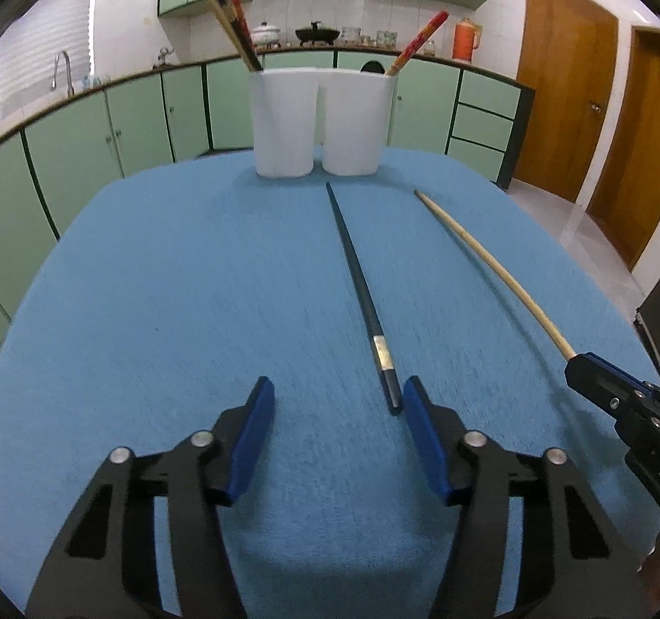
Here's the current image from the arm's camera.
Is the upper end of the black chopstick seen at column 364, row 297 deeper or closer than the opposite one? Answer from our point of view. deeper
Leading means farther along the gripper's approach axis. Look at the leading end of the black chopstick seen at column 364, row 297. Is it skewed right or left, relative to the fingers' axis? left
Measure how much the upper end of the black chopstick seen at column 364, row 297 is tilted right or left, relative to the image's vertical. 17 degrees left
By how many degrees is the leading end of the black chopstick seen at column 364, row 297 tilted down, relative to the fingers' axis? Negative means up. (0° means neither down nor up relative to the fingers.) -32
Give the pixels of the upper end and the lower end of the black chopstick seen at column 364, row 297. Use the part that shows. column 327, row 182 and column 398, row 413
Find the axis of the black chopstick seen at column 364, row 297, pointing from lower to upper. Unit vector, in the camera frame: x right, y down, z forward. [-0.14, -0.72, 0.68]
